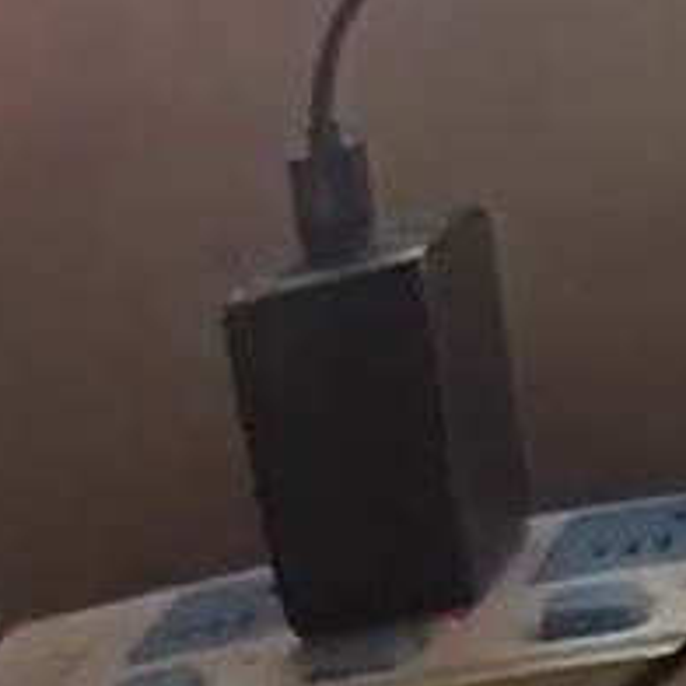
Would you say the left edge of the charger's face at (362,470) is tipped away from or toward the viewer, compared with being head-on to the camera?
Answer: Away from the viewer
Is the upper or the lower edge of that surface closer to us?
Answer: The upper edge
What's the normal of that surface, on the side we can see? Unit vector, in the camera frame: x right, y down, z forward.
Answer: (-0.26, 0.29, -0.92)
